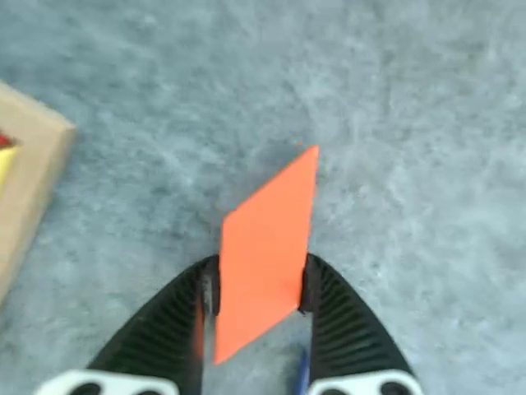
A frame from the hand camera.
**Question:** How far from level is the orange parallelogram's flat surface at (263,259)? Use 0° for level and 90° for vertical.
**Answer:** 3 degrees

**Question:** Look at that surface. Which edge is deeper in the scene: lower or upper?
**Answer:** lower

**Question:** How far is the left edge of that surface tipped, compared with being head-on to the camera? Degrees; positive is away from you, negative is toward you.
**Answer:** -2

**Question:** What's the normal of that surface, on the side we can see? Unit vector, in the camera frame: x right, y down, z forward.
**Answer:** (0.03, 0.30, -0.95)

